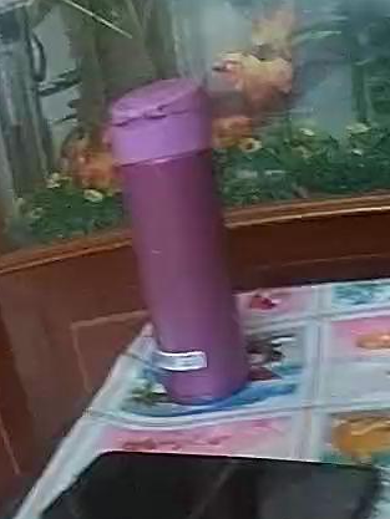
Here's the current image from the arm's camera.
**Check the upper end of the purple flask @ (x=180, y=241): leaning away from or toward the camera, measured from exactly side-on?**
toward the camera

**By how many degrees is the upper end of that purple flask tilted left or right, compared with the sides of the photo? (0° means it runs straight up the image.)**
left by 10 degrees

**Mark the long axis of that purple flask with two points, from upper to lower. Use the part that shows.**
(x=153, y=82) and (x=210, y=401)

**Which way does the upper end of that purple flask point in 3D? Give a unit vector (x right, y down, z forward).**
[-0.18, -0.96, -0.20]

